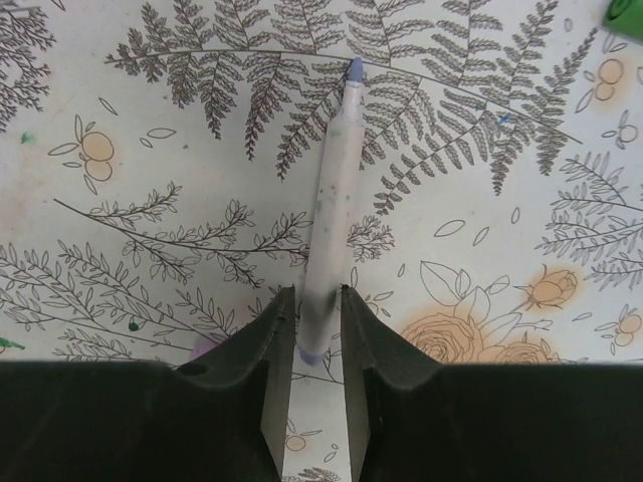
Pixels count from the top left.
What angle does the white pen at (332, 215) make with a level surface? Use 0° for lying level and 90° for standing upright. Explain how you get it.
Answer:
Ends: upper (356, 57); lower (309, 364)
Axis, lower to upper (right, down, forward): x=0.14, y=-0.94, z=-0.30
Up: x=0.07, y=0.34, z=-0.94
Result: 2 deg
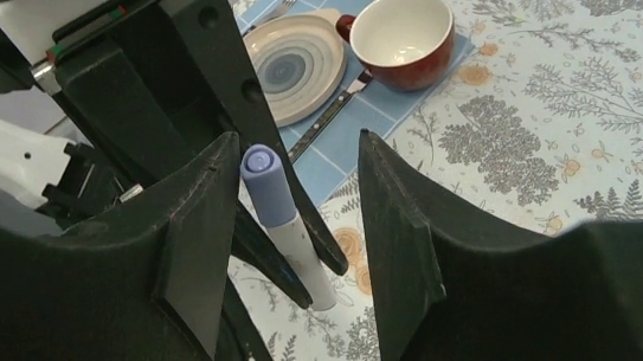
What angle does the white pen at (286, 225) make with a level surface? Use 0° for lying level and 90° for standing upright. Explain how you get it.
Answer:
Ends: upper (248, 148); lower (328, 308)
Axis, lower to upper (right, down, forward): x=-0.23, y=-0.61, z=-0.76
Up: x=-0.34, y=-0.44, z=-0.83
Result: 78 deg
